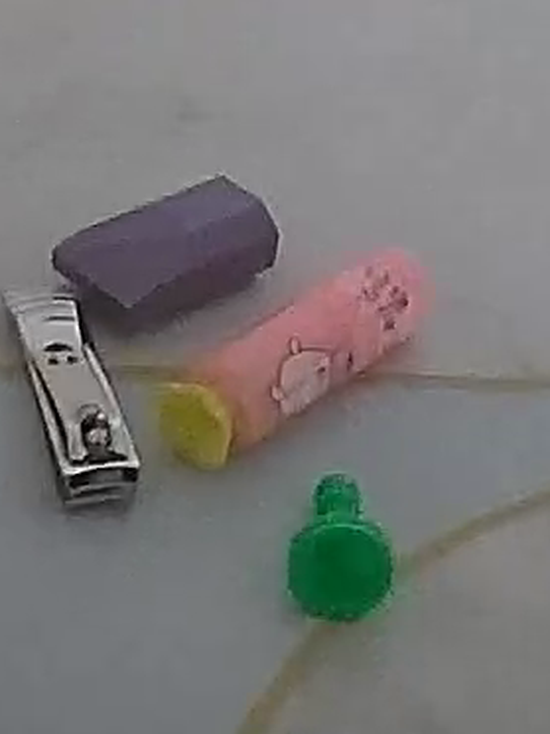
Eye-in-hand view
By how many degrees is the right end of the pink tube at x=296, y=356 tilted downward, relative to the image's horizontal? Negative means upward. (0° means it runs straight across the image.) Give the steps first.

Ends: right x=426, y=271; left x=168, y=443
Result: -34

